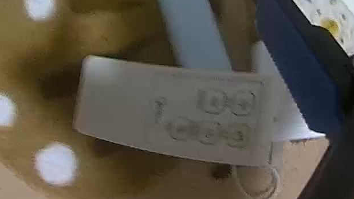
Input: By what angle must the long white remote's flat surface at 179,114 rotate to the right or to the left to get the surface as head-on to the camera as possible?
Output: turn it 16 degrees to the right
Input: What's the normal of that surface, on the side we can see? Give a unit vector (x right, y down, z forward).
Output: [-0.28, 0.05, -0.96]
